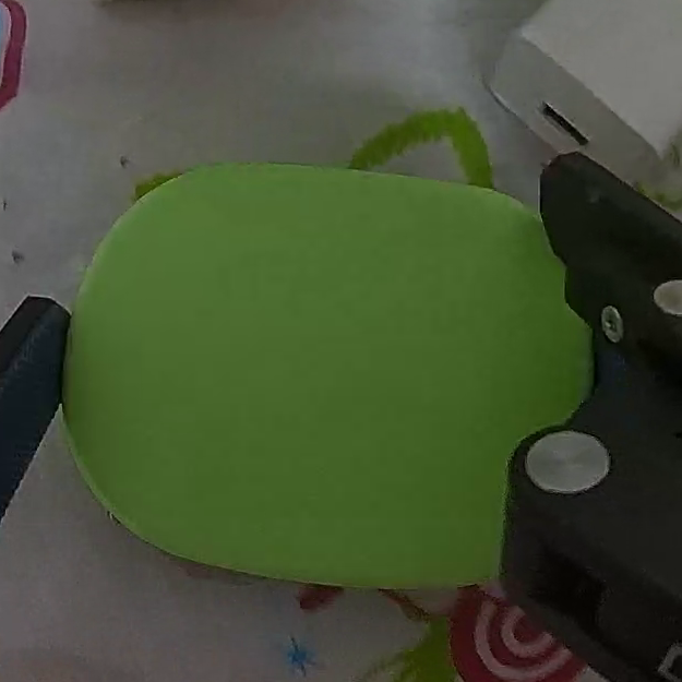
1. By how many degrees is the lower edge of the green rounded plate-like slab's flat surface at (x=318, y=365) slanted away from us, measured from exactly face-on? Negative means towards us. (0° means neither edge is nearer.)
-6
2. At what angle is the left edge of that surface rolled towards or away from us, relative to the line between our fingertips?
Away from us by 1 degree.
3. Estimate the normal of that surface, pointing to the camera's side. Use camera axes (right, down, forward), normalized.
[0.02, -0.14, -0.99]
